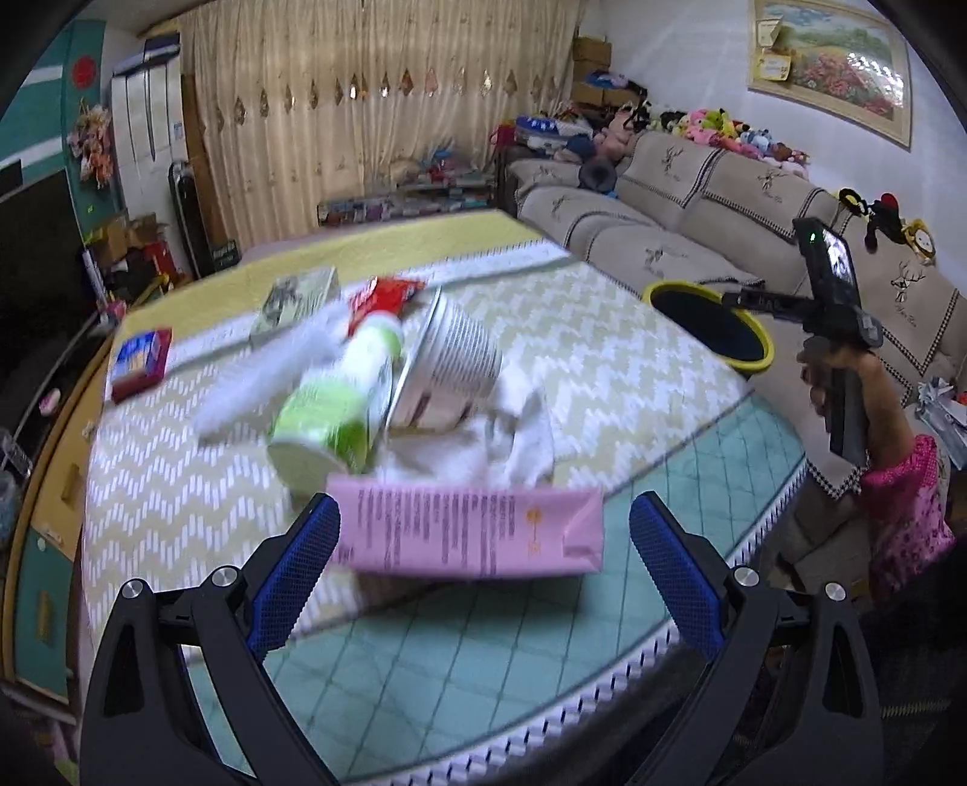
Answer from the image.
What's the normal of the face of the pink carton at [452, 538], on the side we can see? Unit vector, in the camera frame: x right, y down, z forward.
x=0.07, y=-0.33, z=-0.94
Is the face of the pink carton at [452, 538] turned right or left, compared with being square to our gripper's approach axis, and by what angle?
Right by 3 deg.
